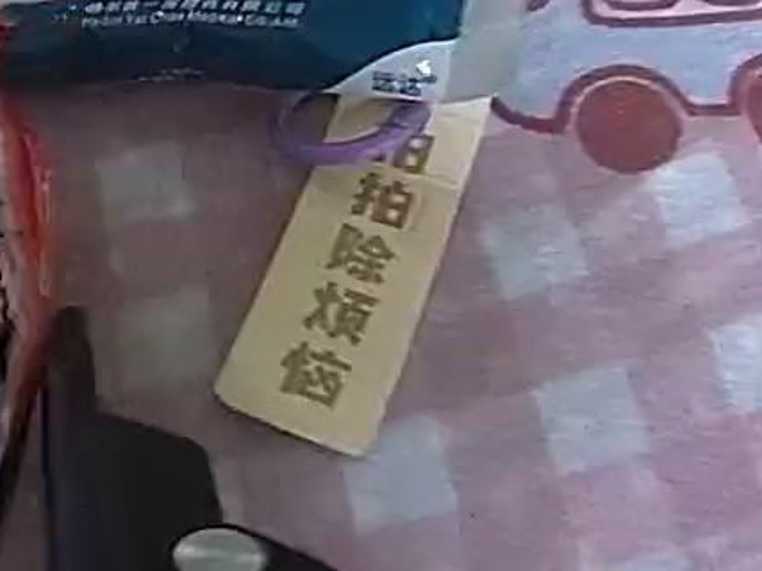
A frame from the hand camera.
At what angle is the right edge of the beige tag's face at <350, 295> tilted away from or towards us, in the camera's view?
2 degrees towards
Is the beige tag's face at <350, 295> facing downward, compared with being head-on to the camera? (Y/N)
N
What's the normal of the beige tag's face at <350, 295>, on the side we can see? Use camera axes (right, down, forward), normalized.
[-0.01, -0.46, -0.89]
